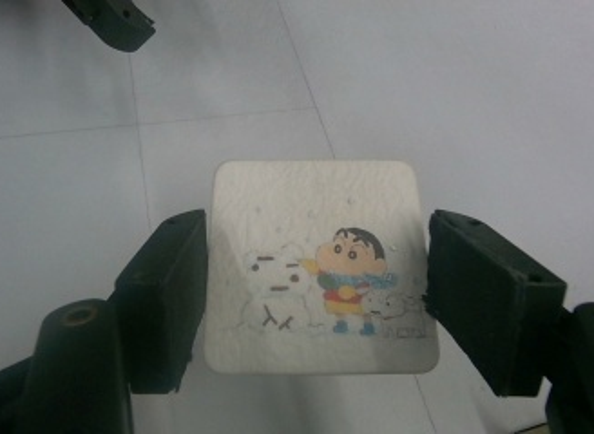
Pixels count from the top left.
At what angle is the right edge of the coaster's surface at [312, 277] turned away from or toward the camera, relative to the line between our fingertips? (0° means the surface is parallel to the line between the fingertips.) Toward by 1°.
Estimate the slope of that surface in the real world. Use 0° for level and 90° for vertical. 11°.
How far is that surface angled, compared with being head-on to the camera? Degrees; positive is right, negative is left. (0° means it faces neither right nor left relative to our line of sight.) 3
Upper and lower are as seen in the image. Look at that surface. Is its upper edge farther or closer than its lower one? Farther.
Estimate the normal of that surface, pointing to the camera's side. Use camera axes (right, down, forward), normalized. x=0.02, y=-0.36, z=-0.93
